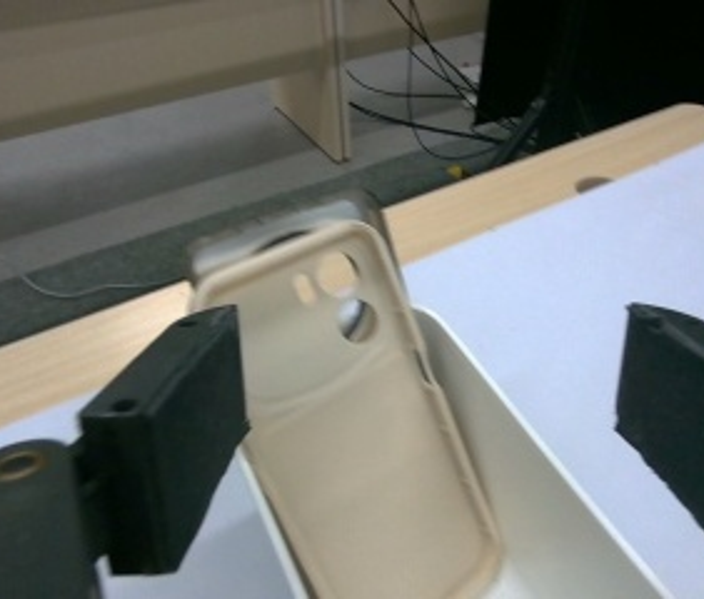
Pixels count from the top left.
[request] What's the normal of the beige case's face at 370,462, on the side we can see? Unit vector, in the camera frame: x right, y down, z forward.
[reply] (0.42, -0.06, -0.91)
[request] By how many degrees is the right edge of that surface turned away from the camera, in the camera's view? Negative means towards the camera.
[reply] 27
